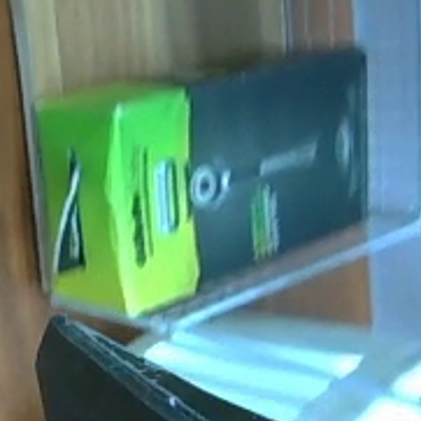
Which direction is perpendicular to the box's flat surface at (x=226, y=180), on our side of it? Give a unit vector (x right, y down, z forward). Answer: (0.77, 0.11, -0.63)
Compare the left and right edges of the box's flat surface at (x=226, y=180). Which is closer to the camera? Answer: The left edge.
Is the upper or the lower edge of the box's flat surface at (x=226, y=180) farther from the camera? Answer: The lower edge.
